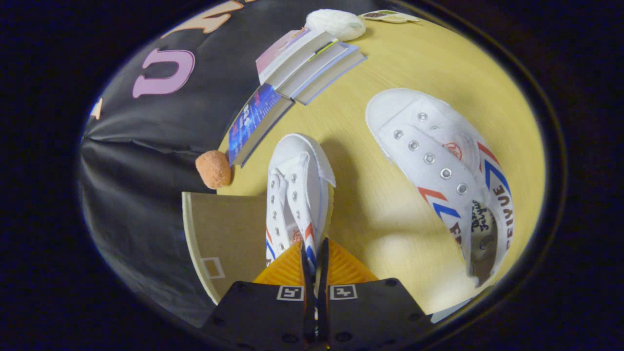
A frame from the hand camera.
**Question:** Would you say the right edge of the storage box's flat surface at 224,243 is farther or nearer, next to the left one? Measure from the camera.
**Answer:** Farther.

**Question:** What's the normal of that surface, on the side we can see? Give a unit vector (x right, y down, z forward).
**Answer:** [0.73, -0.39, -0.57]

